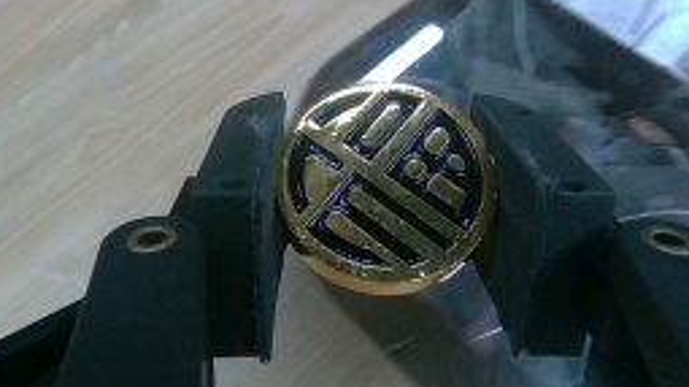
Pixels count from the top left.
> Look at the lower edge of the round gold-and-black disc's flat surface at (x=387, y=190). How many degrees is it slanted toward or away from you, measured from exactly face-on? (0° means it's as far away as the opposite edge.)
Toward me by 12°
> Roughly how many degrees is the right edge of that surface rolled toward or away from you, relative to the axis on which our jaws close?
Toward me by 4°
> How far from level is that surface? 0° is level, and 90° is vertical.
16°
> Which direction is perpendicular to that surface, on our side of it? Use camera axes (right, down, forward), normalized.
x=-0.03, y=-0.20, z=-0.98
